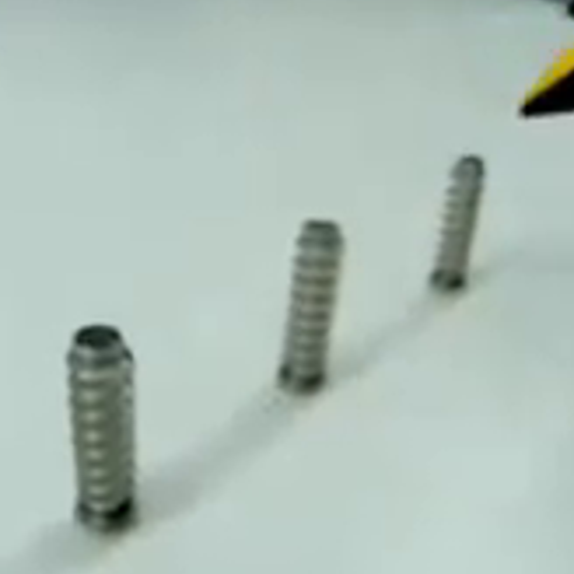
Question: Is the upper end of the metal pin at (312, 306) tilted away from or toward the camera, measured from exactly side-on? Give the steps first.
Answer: Ends: upper (323, 221); lower (300, 391)
Axis, lower to upper (right, down, forward): [0.10, -0.87, -0.49]
Result: Toward the camera.

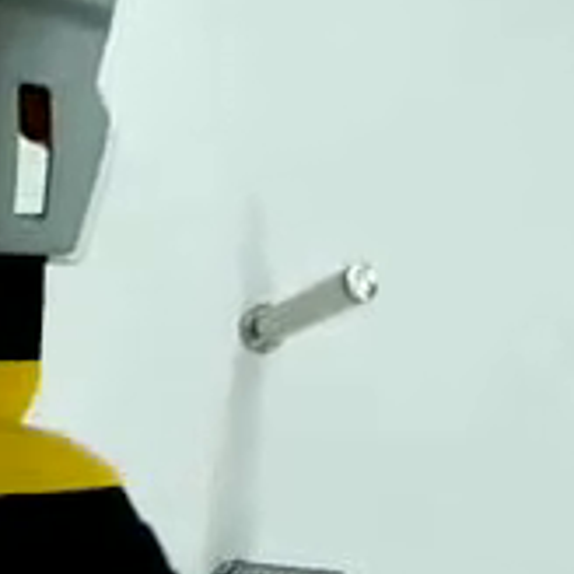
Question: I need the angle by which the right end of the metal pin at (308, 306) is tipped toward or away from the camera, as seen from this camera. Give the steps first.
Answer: Ends: right (375, 273); left (240, 337)
Axis, left to right (right, down, forward): [0.53, -0.26, -0.81]
Result: 54° toward the camera.

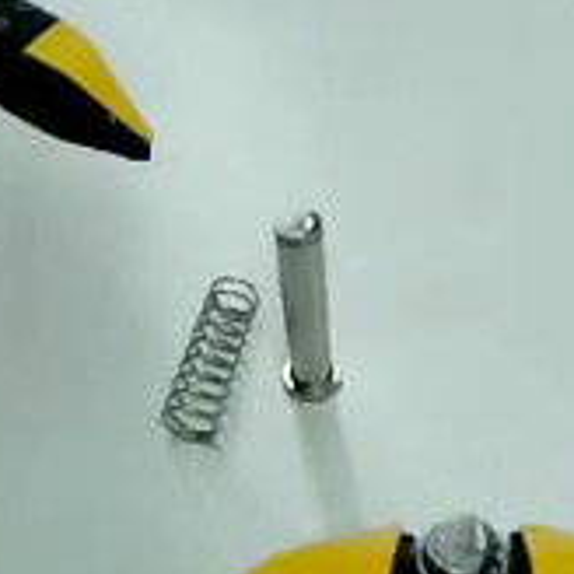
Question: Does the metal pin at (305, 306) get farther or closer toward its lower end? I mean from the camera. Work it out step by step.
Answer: Ends: lower (313, 401); upper (298, 212)
Axis, upper to lower (right, down, forward): [0.07, 0.71, 0.70]
Result: Farther.

